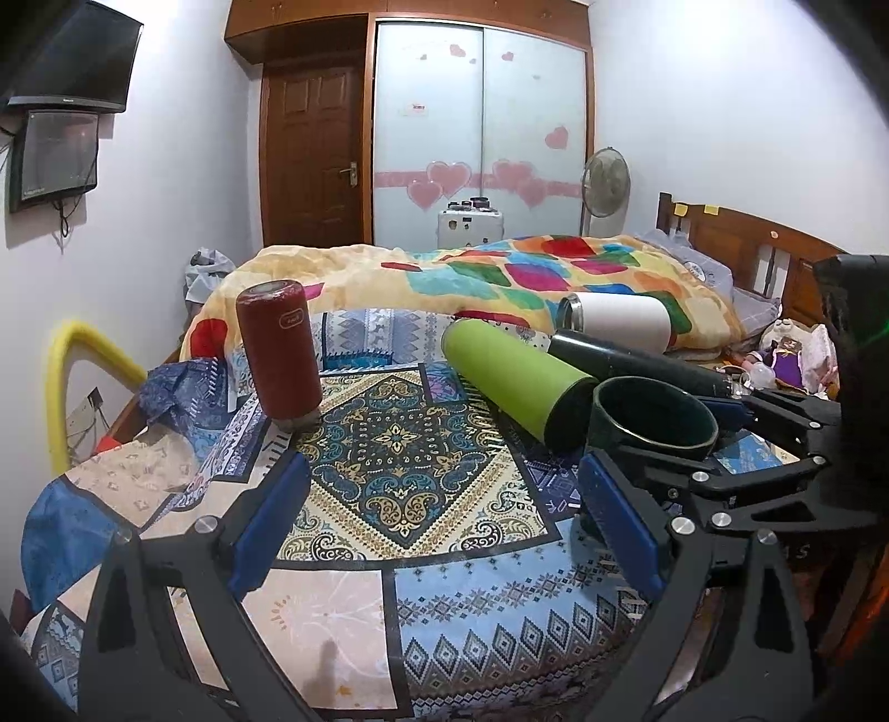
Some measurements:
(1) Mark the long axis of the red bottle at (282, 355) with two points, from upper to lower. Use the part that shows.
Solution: (272, 281) and (297, 429)
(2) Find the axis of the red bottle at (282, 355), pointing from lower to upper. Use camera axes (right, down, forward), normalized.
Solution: (0.03, -0.91, -0.42)
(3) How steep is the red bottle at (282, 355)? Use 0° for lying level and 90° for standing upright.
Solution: 87 deg
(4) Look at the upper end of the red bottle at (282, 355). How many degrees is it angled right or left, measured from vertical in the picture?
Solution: left by 10 deg
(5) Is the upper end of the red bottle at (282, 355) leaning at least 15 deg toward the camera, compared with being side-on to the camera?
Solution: yep
